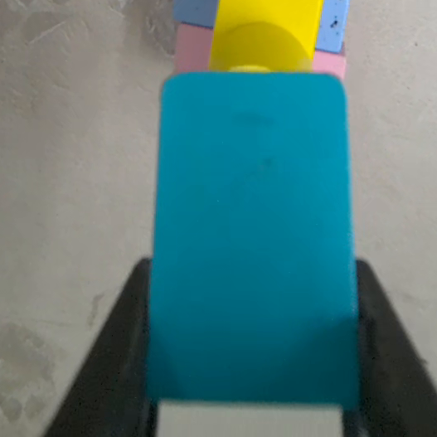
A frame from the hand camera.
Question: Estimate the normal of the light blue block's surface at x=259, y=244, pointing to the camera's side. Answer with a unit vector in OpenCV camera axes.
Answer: (-0.09, 0.02, -1.00)

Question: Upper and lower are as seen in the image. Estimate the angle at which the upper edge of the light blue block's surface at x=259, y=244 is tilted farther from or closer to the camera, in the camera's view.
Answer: 3 deg closer.

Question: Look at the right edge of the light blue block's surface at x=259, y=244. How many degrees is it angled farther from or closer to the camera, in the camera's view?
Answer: 2 deg closer.

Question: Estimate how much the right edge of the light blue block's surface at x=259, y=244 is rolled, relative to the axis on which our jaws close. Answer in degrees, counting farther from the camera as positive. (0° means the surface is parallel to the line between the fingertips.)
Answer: -3

